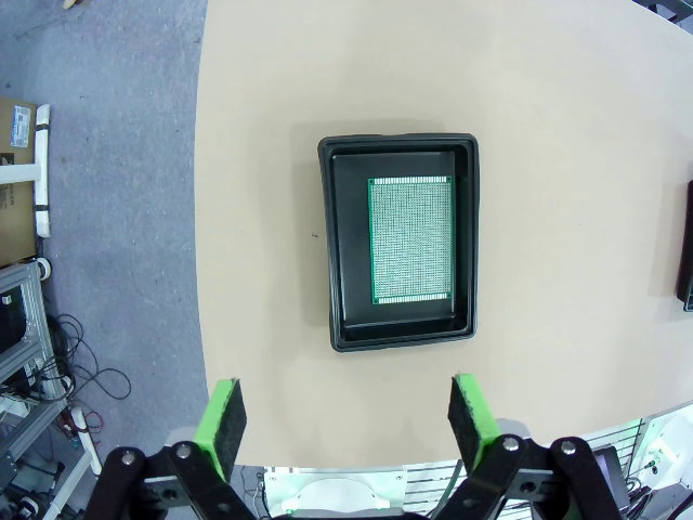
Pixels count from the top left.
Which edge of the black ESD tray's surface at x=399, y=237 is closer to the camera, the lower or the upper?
the upper edge
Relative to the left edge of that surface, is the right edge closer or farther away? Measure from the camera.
farther away
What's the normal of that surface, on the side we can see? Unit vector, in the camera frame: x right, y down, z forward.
x=0.07, y=0.23, z=-0.97
